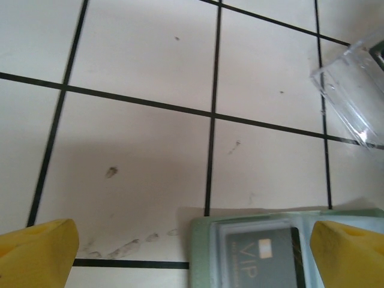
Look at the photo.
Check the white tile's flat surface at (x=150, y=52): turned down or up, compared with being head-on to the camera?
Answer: up
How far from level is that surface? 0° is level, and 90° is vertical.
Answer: 0°
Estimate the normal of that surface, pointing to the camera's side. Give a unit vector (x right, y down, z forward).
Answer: (0.27, -0.23, -0.93)
